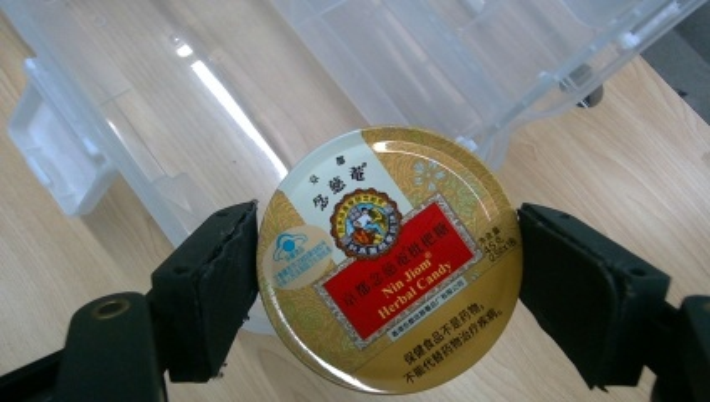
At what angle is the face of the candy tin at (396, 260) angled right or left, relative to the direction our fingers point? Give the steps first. Normal (right, down, forward): (0.06, -0.04, -1.00)
Fingers: (-0.01, -0.31, 0.95)
Result: 3° right.
